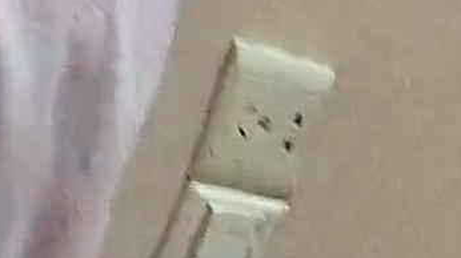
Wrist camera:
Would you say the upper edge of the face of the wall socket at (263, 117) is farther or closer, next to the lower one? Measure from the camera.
Closer.
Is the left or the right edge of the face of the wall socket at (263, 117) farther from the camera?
Right.
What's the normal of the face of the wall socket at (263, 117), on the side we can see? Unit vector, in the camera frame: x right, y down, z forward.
(0.56, 0.38, -0.74)
